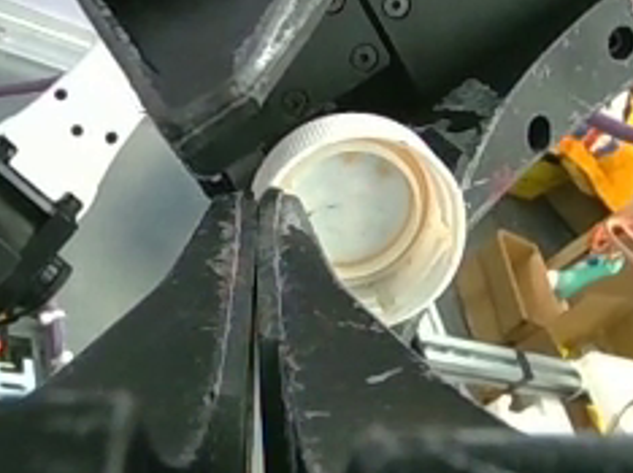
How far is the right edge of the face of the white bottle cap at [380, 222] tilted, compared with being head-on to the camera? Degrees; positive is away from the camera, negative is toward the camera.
13
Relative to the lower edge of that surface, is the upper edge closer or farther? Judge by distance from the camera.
Closer.
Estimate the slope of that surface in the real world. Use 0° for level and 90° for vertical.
60 degrees.
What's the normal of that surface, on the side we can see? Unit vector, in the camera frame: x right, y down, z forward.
[0.17, 0.23, -0.96]
